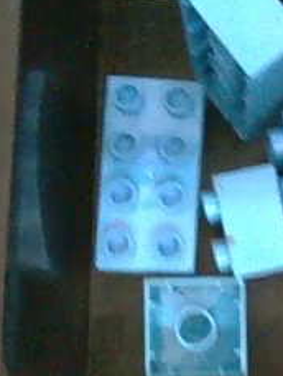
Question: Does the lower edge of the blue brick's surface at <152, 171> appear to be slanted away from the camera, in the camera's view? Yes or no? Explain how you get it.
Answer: Normal (right, down, forward): [-0.10, -0.23, -0.97]
Result: no

